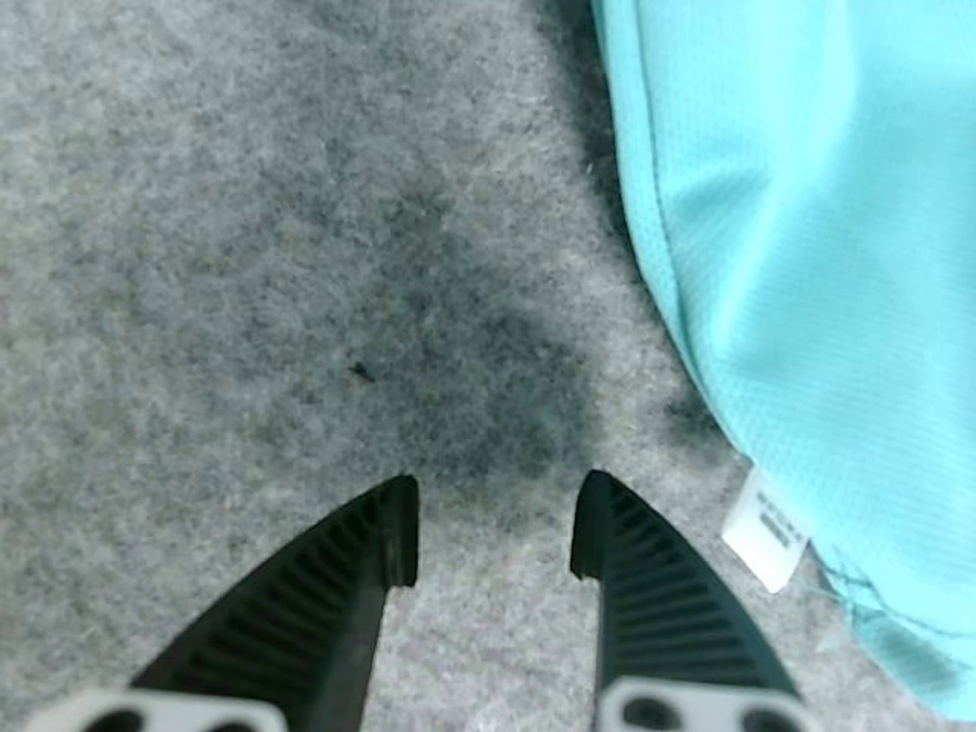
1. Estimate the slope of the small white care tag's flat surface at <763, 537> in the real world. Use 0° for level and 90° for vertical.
1 deg.
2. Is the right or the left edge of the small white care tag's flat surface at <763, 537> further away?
Right.
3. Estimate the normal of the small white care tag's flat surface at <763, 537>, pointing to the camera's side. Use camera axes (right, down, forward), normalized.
[0.08, -0.04, -1.00]
